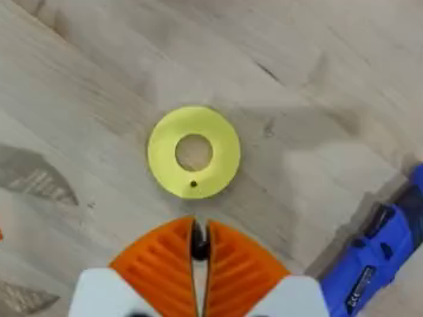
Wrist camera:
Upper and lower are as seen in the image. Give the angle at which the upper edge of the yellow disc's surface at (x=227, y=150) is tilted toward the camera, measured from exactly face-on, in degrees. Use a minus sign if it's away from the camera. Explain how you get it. Normal (right, down, forward): (0.04, 0.08, -1.00)
Result: 4
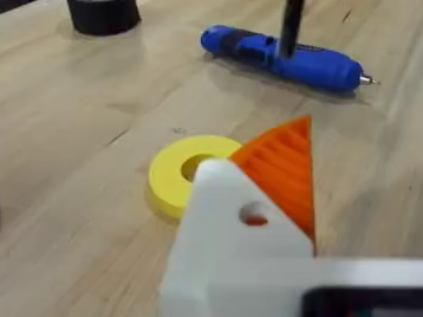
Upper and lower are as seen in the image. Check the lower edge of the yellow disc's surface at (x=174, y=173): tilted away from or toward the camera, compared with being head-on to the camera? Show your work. Normal (right, down, forward): (-0.06, -0.73, -0.68)
Result: Toward.
